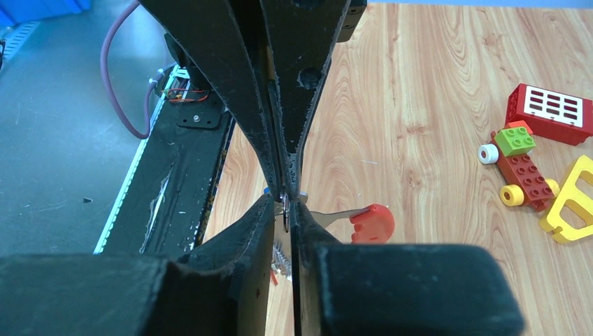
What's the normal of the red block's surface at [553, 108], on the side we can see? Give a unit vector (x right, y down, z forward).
[-0.04, -0.46, -0.89]

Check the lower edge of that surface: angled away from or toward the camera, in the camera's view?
Toward

